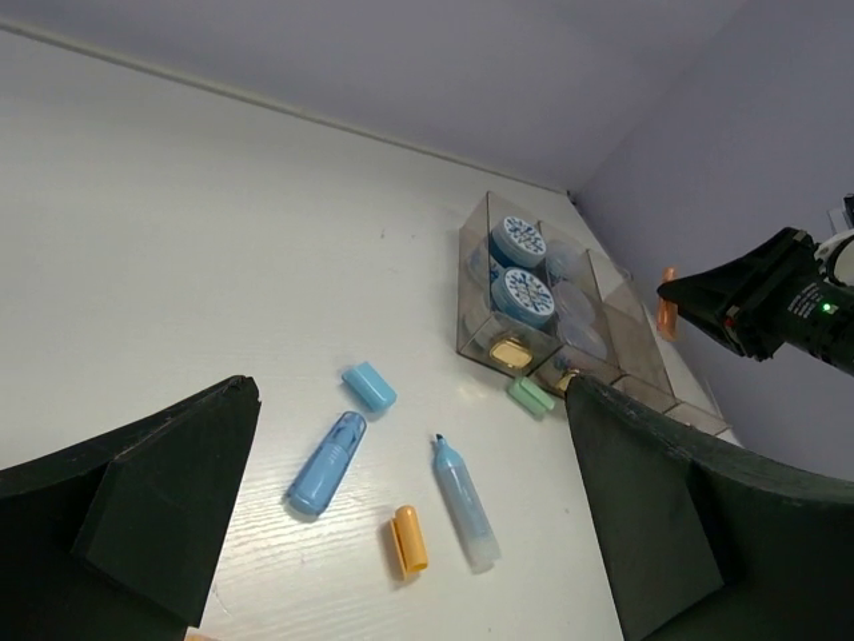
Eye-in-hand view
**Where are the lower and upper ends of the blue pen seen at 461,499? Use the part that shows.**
489,568 and 435,435

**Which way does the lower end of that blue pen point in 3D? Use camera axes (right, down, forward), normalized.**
[0.36, 0.82, -0.45]

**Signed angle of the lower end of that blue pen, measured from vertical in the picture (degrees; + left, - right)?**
-22

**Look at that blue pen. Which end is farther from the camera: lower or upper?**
Upper

